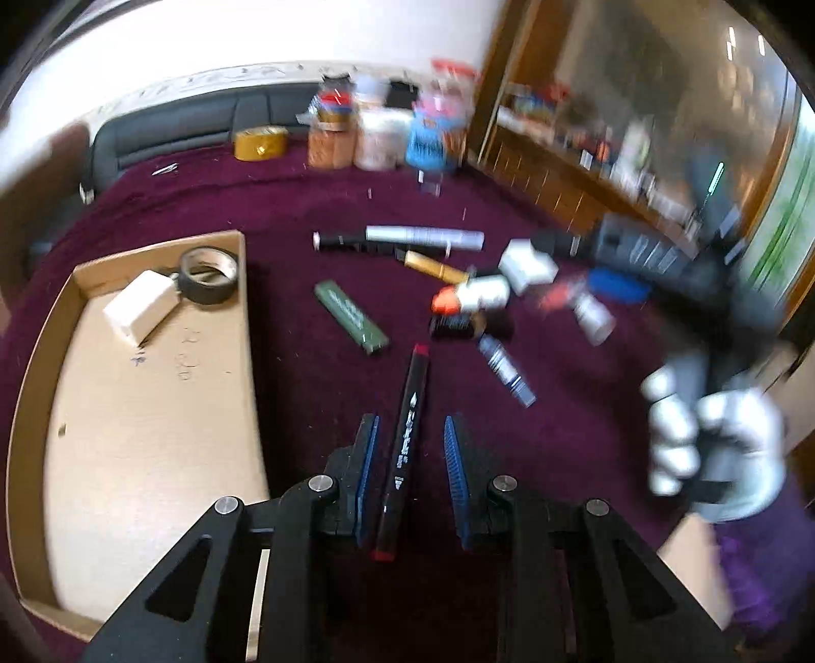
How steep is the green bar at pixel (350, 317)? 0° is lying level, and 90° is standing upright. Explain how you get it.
Ends: upper (318, 282); lower (382, 351)
Axis, lower to upper (right, down, forward): [-0.66, -0.65, 0.38]
Up: [0.21, -0.67, -0.71]
Result: 2°
